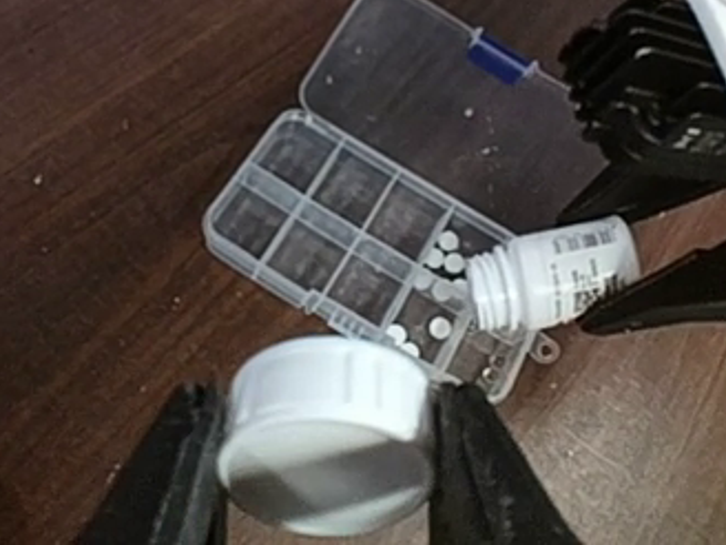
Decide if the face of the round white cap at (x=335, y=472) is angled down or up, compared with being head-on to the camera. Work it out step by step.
Normal (right, down, forward): [0.00, 0.61, -0.79]
Result: Down.
